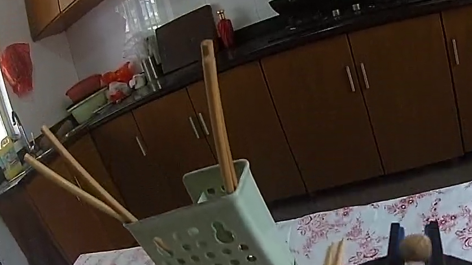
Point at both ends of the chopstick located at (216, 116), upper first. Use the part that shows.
(206, 39) and (233, 192)
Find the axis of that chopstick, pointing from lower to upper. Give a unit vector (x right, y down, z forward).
(-0.14, -0.77, -0.63)
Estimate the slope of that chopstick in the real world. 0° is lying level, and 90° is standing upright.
64°
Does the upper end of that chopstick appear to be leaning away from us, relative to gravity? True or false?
false
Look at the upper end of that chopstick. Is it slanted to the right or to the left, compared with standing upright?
to the right
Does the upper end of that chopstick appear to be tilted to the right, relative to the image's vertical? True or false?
false
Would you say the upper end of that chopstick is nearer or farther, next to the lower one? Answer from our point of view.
nearer
